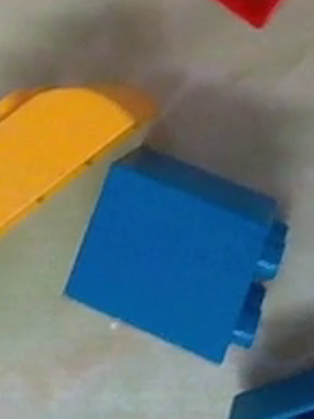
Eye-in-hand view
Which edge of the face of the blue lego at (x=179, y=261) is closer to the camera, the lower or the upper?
The upper edge

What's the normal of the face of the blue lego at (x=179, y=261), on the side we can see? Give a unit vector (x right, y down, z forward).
(-0.18, 0.19, -0.96)

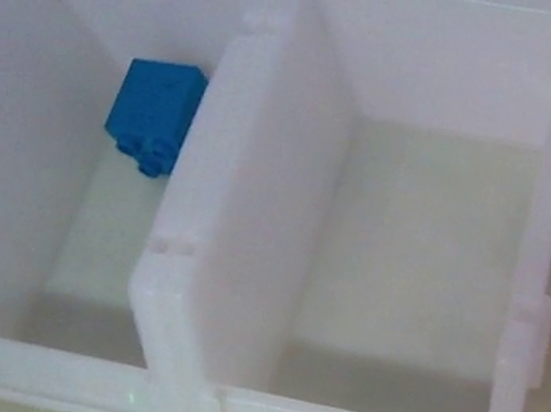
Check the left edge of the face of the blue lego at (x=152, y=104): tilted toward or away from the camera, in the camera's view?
Away from the camera

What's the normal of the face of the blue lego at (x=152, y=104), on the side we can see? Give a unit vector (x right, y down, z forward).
(-0.34, -0.50, -0.80)

